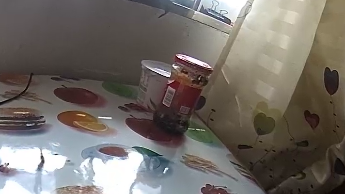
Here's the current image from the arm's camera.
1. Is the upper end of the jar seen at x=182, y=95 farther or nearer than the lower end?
Nearer.
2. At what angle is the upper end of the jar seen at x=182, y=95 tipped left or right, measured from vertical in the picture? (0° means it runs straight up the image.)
22 degrees right.
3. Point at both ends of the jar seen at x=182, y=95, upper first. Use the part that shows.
x=196, y=59 and x=167, y=131
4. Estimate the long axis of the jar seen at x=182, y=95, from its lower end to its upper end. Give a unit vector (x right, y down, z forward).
[0.35, -0.90, -0.26]
